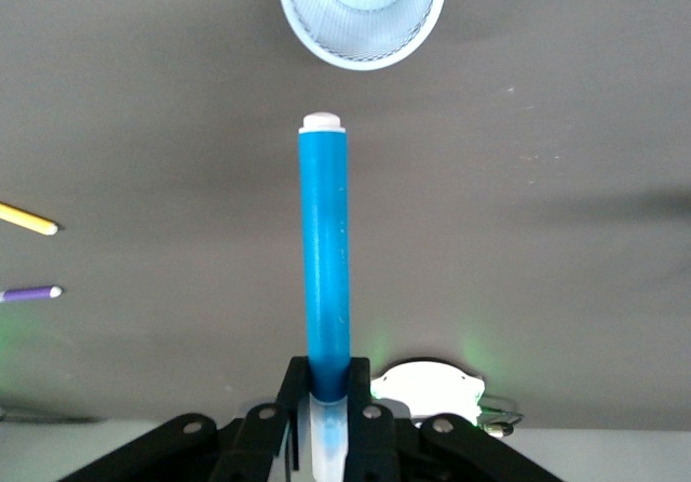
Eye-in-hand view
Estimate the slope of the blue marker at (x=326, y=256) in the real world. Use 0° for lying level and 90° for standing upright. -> 33°
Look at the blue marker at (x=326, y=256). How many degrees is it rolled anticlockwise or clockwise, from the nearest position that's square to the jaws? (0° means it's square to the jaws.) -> 0°
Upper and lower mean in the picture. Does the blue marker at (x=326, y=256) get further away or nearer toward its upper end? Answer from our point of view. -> Nearer
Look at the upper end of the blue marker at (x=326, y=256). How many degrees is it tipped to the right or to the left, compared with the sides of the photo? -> 2° to the left
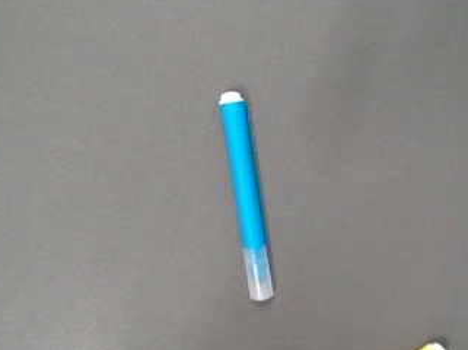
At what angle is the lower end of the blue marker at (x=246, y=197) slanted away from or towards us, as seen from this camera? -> 7° away from us
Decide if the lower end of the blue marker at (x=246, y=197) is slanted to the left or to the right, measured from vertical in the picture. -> To the right
